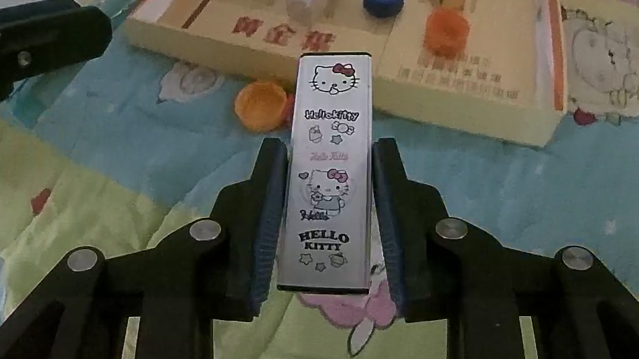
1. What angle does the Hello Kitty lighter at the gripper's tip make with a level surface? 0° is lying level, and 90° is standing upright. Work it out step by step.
Ends: lower (x=323, y=293); upper (x=336, y=51)
Axis, upper to lower (right, down, forward): (-0.06, 0.95, -0.30)
Up: (-0.07, -0.46, -0.89)
Result: 9 degrees
